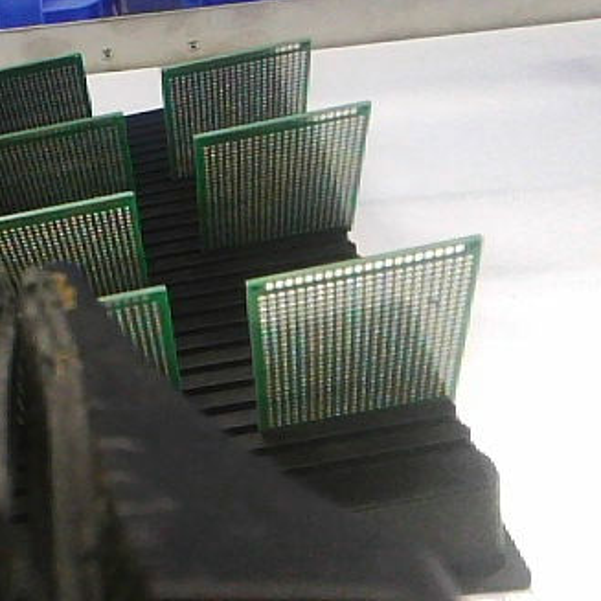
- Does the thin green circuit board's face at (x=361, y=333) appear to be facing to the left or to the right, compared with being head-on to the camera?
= to the right
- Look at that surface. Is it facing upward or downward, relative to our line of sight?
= downward
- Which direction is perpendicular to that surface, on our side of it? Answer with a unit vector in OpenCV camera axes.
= (0.32, 0.74, -0.60)
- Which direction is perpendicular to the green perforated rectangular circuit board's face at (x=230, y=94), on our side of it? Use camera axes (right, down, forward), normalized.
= (0.32, 0.82, -0.48)
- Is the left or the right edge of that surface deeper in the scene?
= the right edge
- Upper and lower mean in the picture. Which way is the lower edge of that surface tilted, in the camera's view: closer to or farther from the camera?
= farther from the camera
